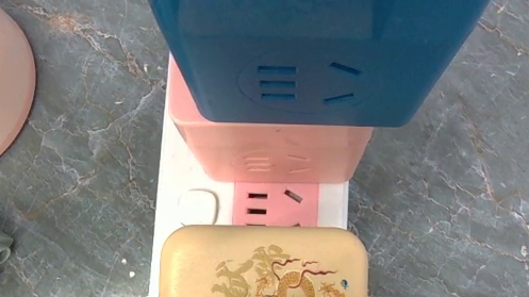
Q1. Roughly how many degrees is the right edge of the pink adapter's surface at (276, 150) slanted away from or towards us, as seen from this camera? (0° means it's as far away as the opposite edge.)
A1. 6° towards us.

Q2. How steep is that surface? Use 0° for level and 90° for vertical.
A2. 89°.

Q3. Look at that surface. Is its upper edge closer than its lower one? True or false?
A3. True.

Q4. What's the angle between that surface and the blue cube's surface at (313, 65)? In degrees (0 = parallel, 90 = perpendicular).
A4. 2°.

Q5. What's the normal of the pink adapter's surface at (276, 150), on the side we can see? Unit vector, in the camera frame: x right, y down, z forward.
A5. (-0.04, 0.94, -0.34)

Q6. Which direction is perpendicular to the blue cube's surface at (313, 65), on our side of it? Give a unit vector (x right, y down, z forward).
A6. (-0.06, 0.93, -0.36)

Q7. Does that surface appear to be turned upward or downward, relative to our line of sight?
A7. Downward.

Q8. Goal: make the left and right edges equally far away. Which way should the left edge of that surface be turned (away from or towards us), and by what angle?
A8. Turn it 3° towards us.

